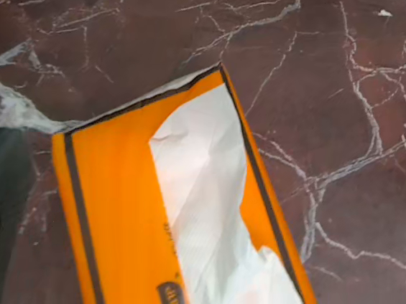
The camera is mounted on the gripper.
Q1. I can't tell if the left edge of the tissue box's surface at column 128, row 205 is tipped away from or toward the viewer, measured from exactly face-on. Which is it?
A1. Away

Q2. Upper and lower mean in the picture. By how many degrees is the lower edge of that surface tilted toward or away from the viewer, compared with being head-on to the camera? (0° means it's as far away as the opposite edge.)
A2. 3° away

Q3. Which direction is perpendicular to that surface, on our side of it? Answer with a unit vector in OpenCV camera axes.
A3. [-0.12, -0.01, -0.99]

